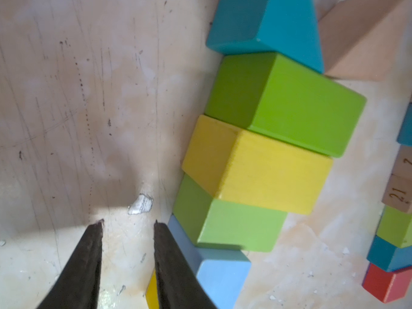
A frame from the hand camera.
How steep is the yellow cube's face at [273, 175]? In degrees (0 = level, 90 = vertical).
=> 1 degree
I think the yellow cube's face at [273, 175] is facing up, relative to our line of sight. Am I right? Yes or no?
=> no
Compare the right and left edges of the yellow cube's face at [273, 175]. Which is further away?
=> right
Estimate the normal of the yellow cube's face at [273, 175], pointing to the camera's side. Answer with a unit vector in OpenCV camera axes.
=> x=0.56, y=0.37, z=-0.75
